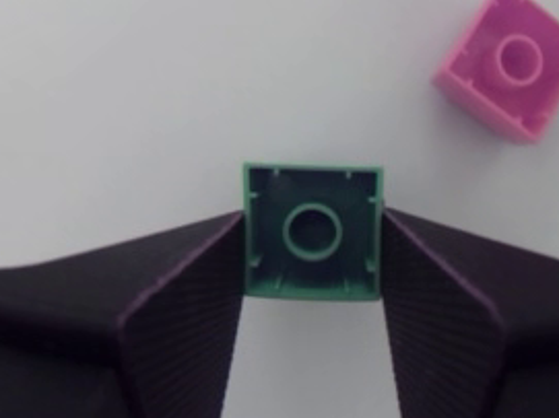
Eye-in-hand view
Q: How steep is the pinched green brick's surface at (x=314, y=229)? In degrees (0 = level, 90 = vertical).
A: 5°
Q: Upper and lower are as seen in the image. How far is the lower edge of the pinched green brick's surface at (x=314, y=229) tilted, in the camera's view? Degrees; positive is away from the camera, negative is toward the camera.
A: 5
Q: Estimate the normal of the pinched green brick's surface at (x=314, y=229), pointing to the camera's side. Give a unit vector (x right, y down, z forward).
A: (-0.11, 0.05, -0.99)
